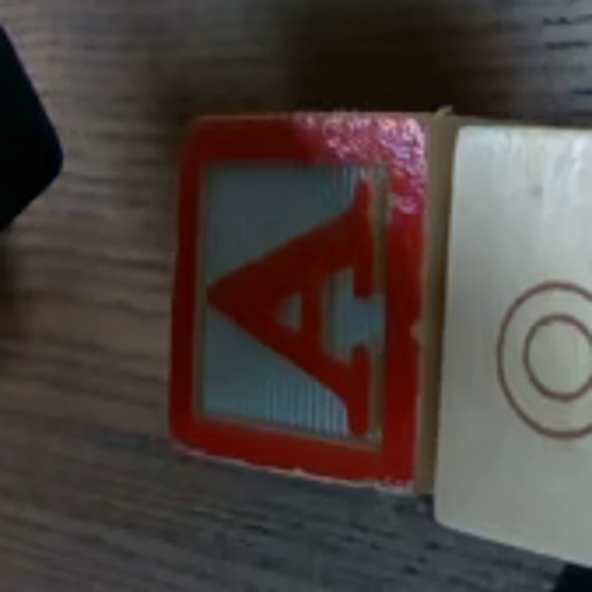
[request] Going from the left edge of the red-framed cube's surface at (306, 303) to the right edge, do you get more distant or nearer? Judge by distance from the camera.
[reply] nearer
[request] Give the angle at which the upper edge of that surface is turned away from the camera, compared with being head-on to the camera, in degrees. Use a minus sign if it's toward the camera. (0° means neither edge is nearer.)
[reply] -5
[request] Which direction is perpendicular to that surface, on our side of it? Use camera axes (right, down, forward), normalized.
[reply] (-0.73, 0.06, -0.68)
